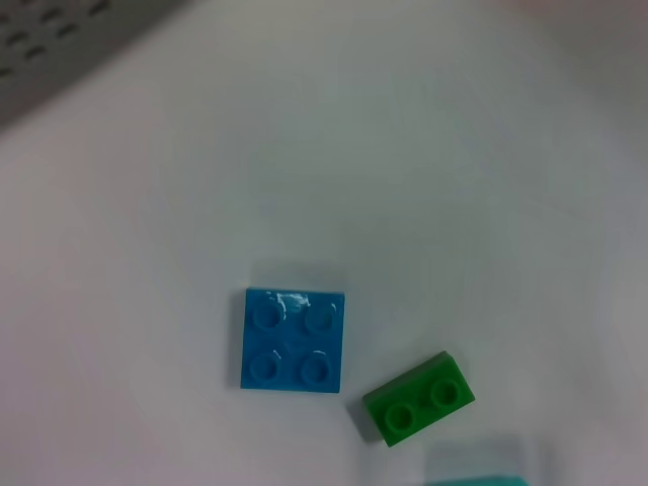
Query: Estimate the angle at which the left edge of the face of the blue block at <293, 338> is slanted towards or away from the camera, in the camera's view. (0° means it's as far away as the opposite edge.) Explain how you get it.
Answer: Normal (right, down, forward): (-0.01, -0.01, -1.00)
Result: Away by 4°
